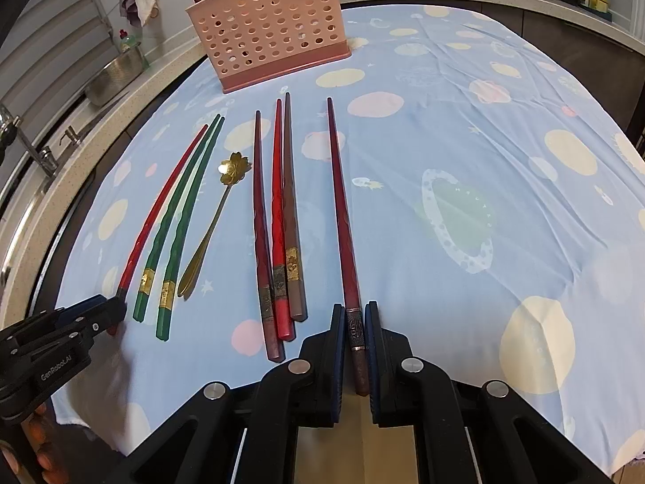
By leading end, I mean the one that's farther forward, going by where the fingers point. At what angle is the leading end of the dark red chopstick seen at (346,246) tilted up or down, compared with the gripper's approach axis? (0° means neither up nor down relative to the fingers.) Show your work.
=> Ends: upper (329,97); lower (364,396)
Axis, lower to upper (right, down, forward): (-0.05, -0.82, 0.57)
Fingers: (0.12, -0.24, 0.96)
Result: 41° up.
